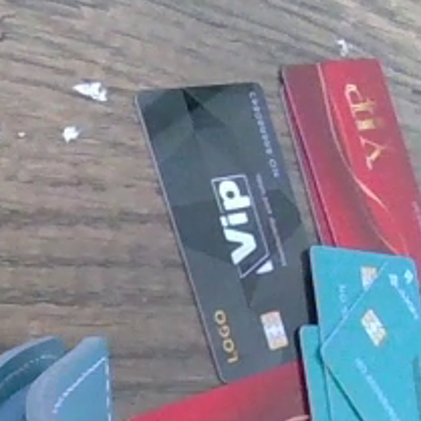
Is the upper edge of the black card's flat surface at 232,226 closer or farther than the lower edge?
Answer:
Farther.
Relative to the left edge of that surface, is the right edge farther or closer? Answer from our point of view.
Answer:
Farther.
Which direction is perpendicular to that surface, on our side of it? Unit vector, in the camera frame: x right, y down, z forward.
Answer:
x=0.68, y=-0.34, z=-0.65
